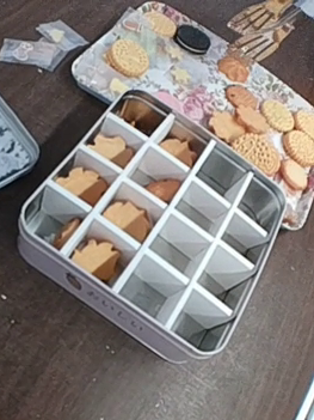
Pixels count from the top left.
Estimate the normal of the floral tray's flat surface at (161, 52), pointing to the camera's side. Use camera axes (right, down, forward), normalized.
(0.43, -0.35, -0.83)
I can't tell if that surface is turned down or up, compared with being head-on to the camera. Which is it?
up
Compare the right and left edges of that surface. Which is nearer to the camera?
the left edge
